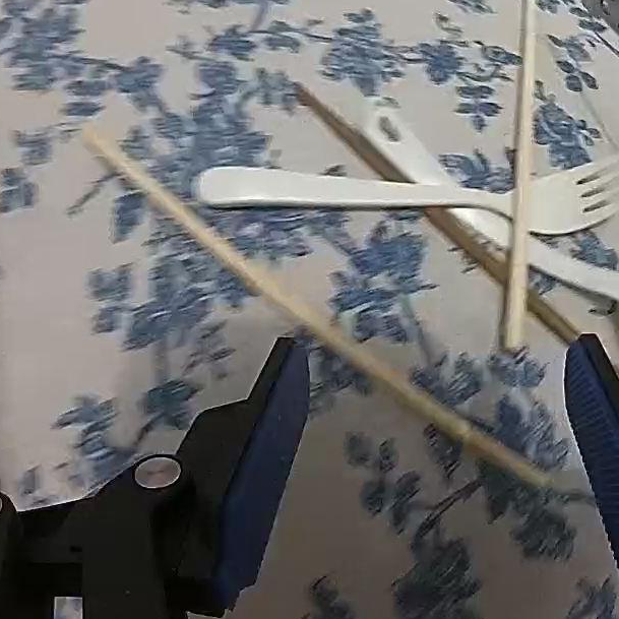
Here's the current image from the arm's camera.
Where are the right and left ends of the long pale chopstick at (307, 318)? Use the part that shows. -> (548, 488) and (84, 127)
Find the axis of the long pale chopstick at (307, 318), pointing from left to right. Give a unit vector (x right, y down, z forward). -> x=0.77, y=0.60, z=-0.21
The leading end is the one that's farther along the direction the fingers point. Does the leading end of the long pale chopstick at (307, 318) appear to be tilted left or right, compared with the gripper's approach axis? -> Left.
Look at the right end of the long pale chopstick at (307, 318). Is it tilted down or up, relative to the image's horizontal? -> Down.
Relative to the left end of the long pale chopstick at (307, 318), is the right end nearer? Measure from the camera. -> Yep.
